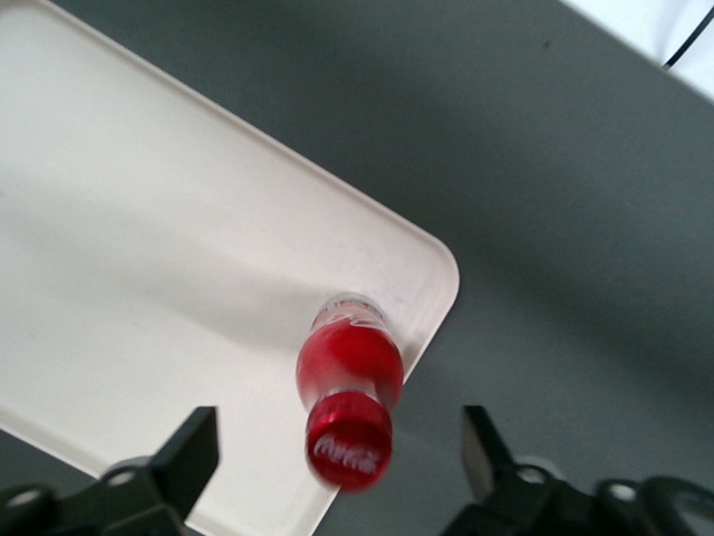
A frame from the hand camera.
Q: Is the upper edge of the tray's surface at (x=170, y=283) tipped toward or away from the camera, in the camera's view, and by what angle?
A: Toward by 5 deg.
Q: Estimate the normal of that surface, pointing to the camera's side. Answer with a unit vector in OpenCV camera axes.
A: (0.06, 0.05, -1.00)
